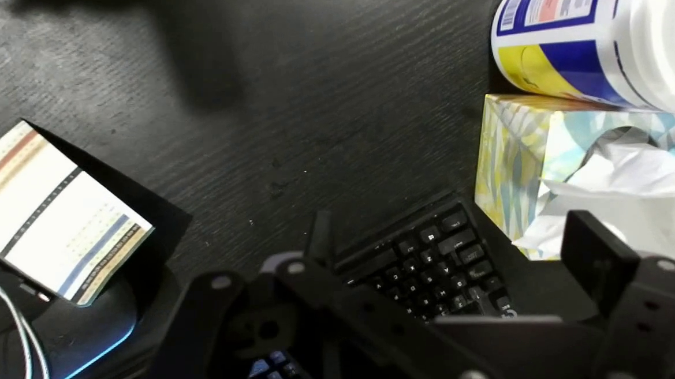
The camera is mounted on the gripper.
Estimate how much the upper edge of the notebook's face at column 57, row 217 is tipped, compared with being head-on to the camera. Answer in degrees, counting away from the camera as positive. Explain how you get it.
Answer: Normal (right, down, forward): x=-0.04, y=0.01, z=-1.00
Result: -5
